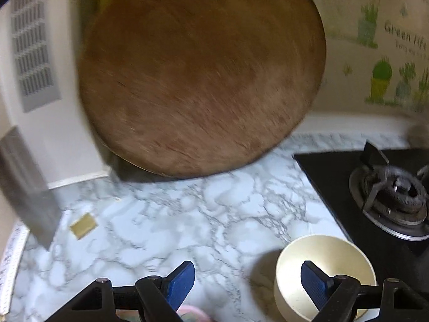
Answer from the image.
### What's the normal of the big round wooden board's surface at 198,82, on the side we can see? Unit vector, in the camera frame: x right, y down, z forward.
(0.27, 0.57, -0.78)

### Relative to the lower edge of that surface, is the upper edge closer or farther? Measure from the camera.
Closer

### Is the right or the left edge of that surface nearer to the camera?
Left

